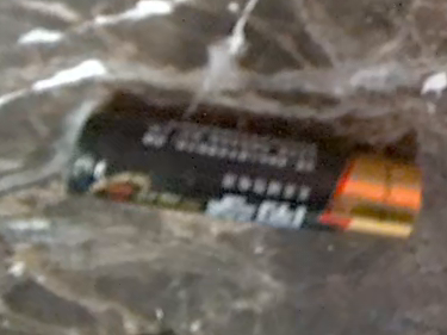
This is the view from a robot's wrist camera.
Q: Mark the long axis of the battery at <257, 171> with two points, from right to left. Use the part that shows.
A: <420, 202> and <76, 136>
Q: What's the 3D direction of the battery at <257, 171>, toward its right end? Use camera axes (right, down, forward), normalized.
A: [0.97, 0.23, -0.12]
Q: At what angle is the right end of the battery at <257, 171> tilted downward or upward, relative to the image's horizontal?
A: Down by 11 deg
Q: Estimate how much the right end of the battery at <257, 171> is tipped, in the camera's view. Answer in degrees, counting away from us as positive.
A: -5
